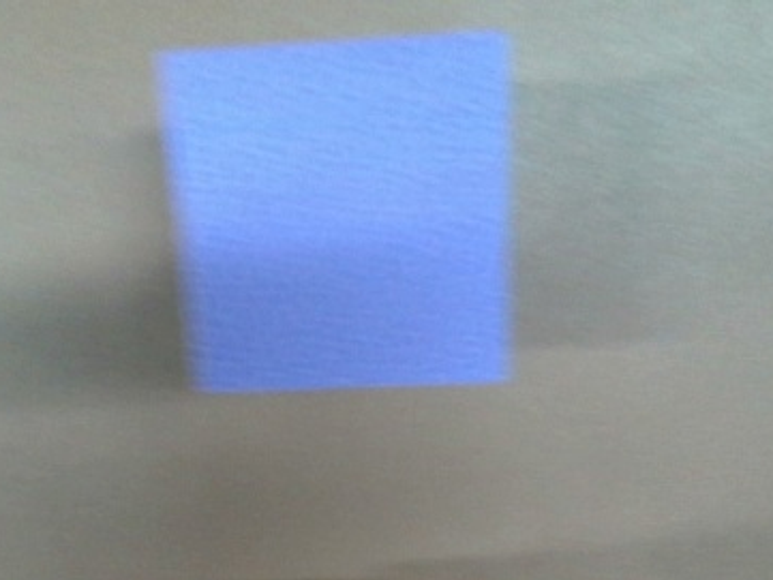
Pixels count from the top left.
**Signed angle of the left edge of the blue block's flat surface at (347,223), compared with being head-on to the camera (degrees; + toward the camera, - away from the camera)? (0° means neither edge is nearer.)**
-5

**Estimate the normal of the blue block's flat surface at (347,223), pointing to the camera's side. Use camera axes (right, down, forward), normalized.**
[-0.05, 0.09, -0.99]

